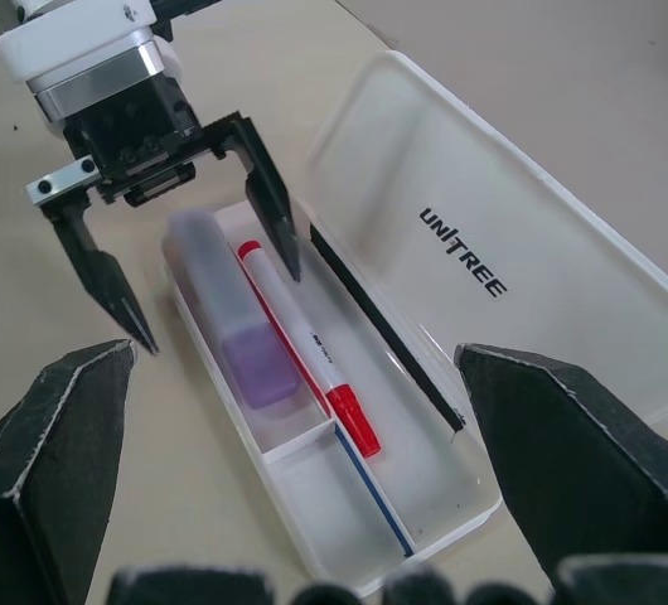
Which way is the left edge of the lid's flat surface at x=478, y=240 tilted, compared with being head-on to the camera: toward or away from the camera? Away.
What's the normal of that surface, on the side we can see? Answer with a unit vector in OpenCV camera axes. [-0.70, 0.08, -0.71]
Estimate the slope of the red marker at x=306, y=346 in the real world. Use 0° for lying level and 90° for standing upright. 1°.
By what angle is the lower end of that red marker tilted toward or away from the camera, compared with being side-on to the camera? Toward by 25°.
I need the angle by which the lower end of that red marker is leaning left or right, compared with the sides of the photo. Right by 31°.
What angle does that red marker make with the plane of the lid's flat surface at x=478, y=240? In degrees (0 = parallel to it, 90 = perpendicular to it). 1°.
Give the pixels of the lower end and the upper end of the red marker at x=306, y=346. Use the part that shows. x=372, y=455 and x=244, y=243
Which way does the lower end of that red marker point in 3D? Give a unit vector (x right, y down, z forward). [0.50, 0.74, -0.45]
